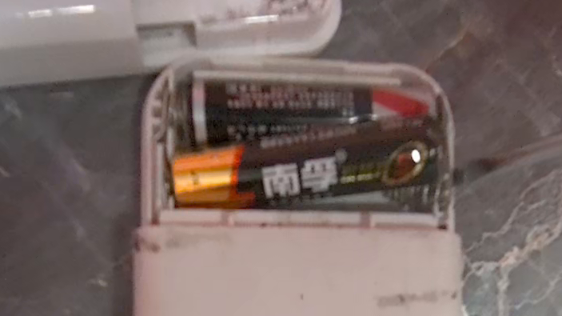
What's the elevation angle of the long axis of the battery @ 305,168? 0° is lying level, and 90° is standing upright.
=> 6 deg
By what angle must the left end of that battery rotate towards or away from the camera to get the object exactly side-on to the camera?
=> turn it 6 deg away from the camera
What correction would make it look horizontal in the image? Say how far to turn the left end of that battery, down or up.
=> turn it 7 deg up
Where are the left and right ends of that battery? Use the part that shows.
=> 172,185 and 441,151
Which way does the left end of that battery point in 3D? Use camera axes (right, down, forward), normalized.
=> [-0.99, 0.12, -0.05]
